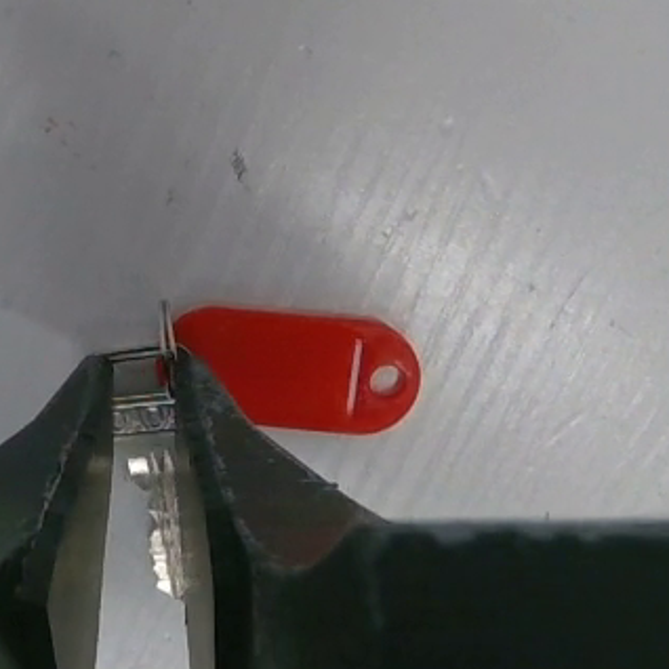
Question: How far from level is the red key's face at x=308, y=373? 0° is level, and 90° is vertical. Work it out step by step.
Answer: Normal (right, down, forward): (0.18, 0.25, -0.95)
Up: (0.15, 0.25, -0.96)
Result: 1°.

